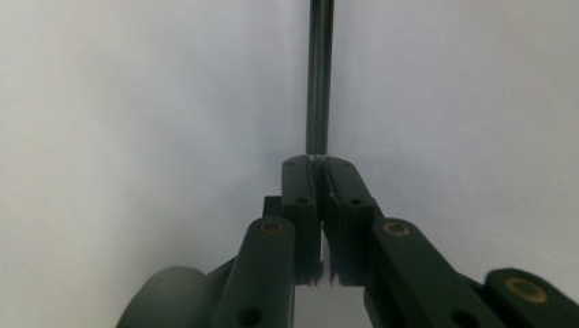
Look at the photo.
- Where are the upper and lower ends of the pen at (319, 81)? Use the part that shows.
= (321, 0) and (317, 154)
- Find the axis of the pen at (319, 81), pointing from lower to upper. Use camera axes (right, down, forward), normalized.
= x=0.01, y=-0.97, z=-0.23
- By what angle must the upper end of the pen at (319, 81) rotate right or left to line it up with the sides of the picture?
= Turn it 2 degrees left.
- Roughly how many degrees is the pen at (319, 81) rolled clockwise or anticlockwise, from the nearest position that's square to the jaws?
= 0 degrees.
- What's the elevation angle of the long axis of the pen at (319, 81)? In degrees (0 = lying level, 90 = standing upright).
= 5 degrees.
